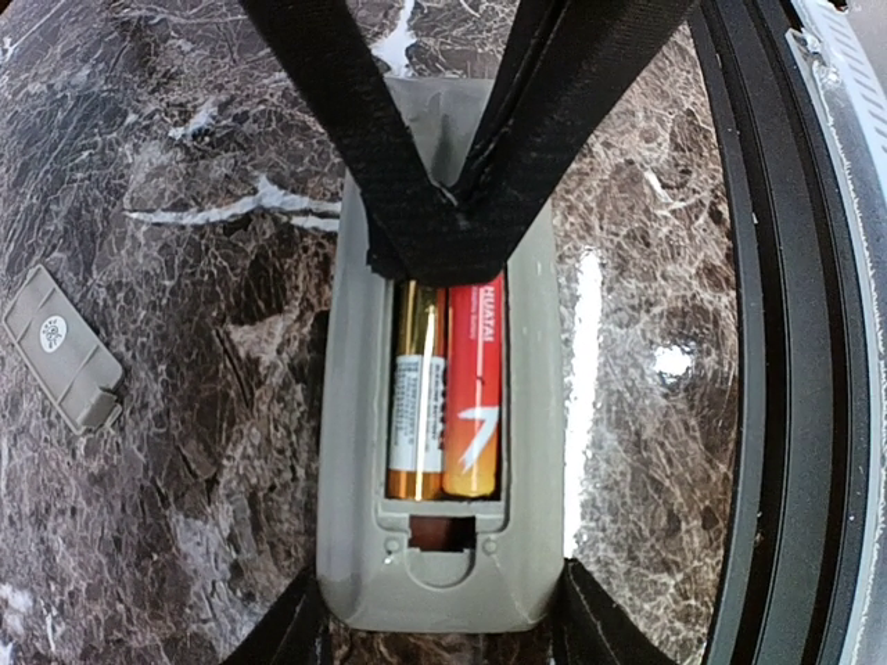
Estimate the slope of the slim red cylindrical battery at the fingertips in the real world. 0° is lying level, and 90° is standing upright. 4 deg
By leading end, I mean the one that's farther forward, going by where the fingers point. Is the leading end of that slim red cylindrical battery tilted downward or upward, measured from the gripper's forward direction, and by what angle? 55 deg up
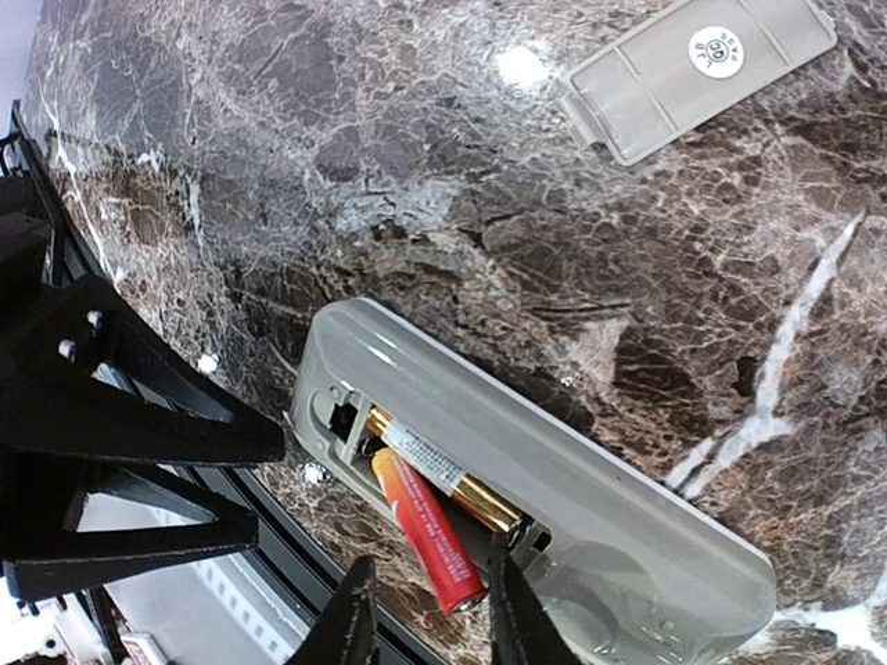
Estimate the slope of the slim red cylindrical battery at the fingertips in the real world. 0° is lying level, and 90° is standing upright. 24 deg
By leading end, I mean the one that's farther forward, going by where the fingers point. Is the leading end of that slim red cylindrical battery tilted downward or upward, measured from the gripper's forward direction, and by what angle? 20 deg up
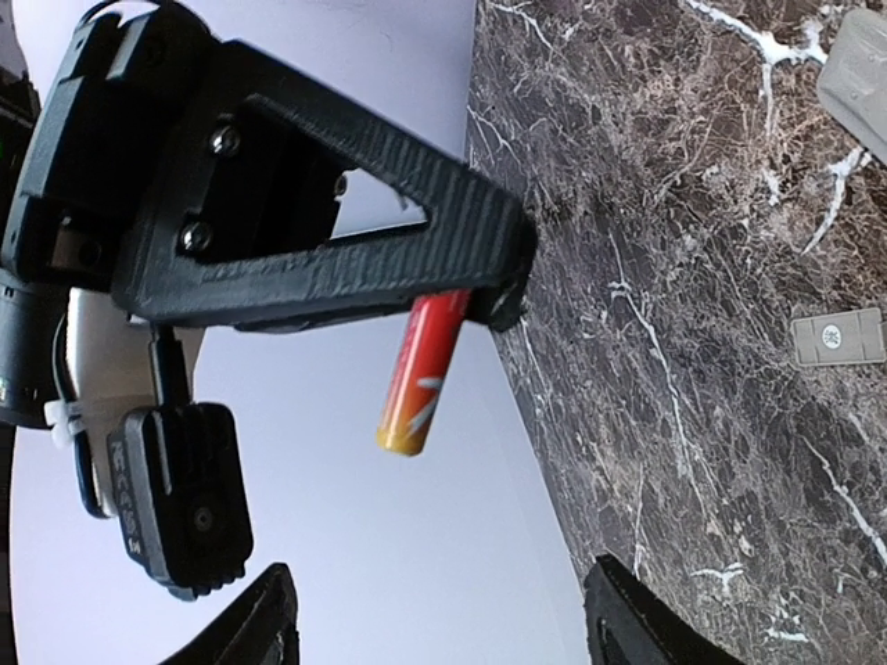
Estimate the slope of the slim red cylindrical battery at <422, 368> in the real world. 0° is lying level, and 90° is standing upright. 28 deg
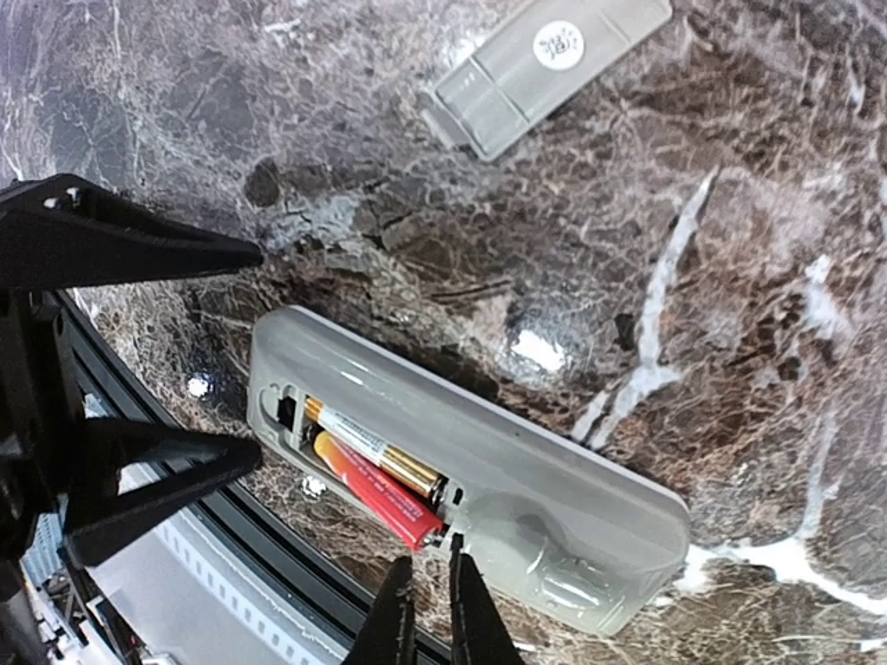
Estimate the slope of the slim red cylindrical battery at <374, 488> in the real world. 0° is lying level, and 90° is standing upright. 12 deg
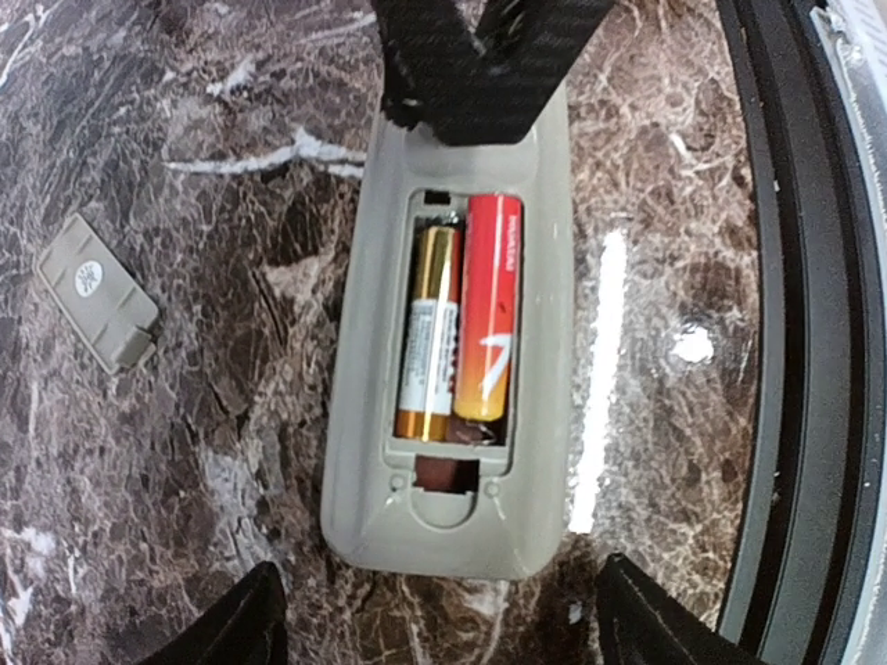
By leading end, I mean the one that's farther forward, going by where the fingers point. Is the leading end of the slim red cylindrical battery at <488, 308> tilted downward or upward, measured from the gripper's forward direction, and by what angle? 62 deg up
